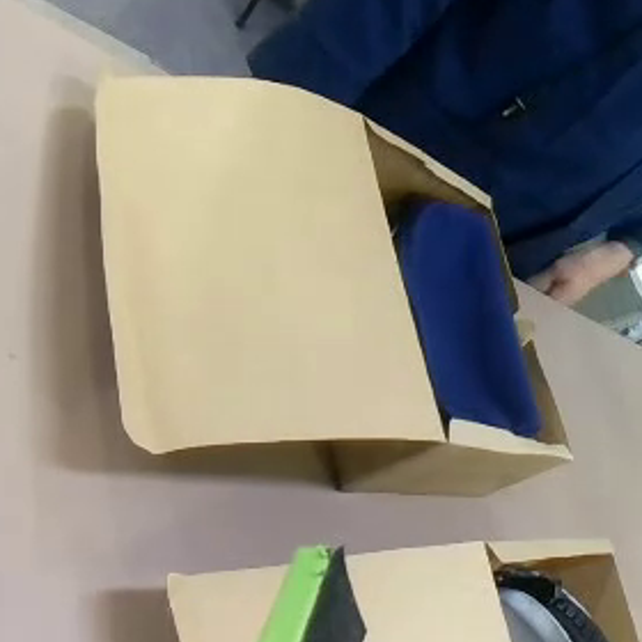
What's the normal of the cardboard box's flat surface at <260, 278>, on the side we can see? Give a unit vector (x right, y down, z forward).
(0.47, -0.45, -0.76)
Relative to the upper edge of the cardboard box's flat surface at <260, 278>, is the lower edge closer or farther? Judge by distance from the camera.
Closer.
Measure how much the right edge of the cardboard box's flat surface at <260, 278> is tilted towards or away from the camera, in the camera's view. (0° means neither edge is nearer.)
29 degrees away.
